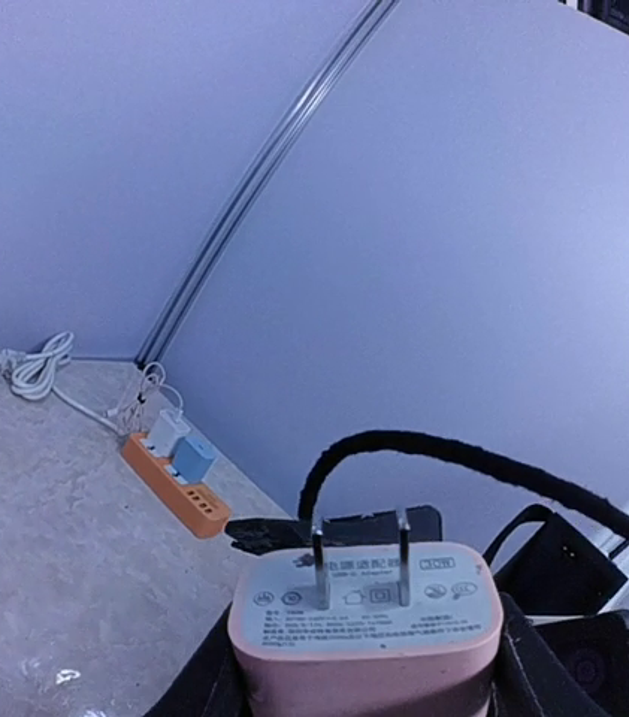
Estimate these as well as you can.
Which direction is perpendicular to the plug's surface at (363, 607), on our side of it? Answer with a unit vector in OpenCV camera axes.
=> [-0.07, -0.89, -0.45]
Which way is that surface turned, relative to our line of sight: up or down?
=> up
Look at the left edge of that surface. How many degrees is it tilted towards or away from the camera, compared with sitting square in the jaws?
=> 0°
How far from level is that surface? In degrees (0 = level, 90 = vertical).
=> 38°
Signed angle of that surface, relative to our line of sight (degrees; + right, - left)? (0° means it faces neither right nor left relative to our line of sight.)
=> -2
